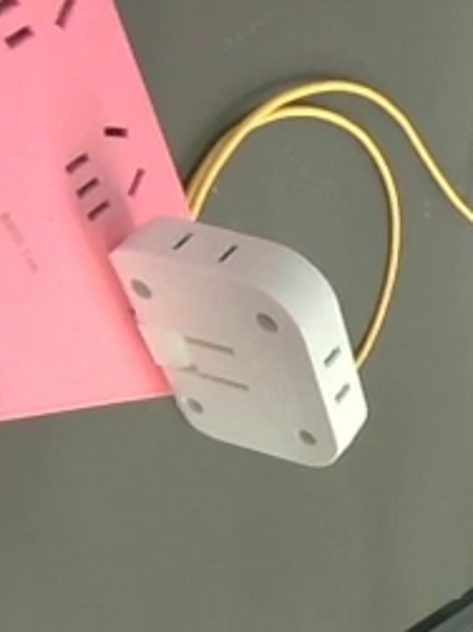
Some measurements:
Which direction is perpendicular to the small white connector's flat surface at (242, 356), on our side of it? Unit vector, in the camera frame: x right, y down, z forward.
(-0.57, 0.58, -0.57)
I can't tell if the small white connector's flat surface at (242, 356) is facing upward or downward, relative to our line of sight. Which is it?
downward
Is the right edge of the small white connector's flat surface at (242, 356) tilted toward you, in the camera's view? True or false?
true
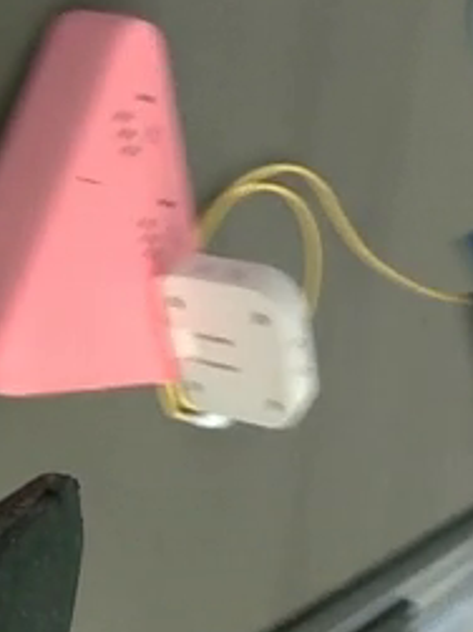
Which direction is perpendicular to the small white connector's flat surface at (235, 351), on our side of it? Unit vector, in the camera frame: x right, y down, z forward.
(-0.50, 0.53, -0.69)
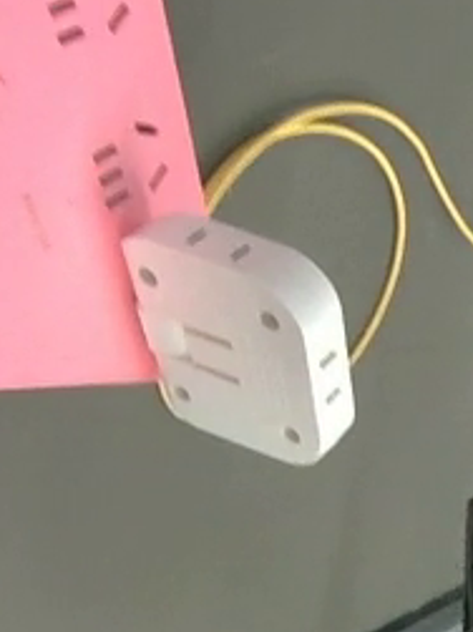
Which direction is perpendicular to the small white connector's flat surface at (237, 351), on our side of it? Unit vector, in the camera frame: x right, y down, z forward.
(-0.63, 0.51, -0.58)
